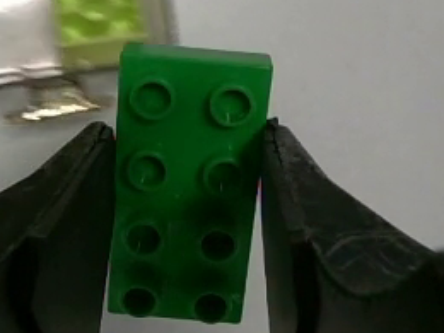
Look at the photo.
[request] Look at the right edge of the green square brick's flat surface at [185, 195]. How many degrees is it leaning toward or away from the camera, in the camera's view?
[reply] Away by 1 degree.
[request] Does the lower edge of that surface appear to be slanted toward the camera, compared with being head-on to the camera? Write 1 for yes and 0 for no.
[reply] 0
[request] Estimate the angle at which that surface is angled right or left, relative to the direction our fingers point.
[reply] Right by 4 degrees.
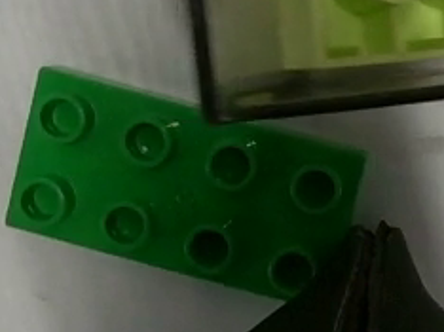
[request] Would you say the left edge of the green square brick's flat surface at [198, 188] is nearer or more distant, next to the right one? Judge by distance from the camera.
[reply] More distant.
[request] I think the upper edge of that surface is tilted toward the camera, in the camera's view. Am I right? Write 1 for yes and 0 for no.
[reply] 1
